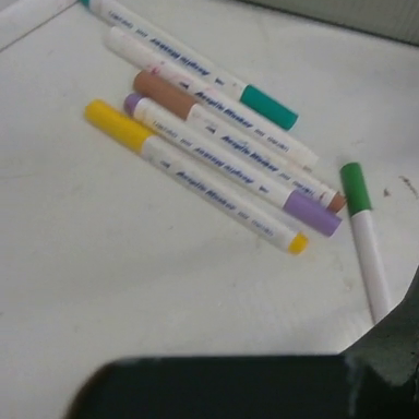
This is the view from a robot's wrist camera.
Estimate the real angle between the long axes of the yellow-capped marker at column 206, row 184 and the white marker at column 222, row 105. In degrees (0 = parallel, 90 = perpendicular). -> 3 degrees.
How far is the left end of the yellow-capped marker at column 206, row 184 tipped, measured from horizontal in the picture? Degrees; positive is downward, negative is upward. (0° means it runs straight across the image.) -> -34
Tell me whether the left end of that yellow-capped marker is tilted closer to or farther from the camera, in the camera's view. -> Farther from the camera.
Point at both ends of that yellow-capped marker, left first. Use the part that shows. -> column 87, row 105 and column 304, row 249
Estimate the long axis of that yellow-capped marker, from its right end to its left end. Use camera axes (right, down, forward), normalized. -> x=-0.78, y=-0.57, z=0.24
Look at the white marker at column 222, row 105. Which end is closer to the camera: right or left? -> The right end.
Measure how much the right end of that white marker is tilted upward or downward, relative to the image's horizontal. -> 32 degrees downward.
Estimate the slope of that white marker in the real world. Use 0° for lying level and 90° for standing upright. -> 0 degrees.
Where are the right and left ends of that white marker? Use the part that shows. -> column 315, row 164 and column 107, row 33
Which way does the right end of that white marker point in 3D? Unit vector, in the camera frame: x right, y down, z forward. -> x=0.82, y=0.53, z=-0.23
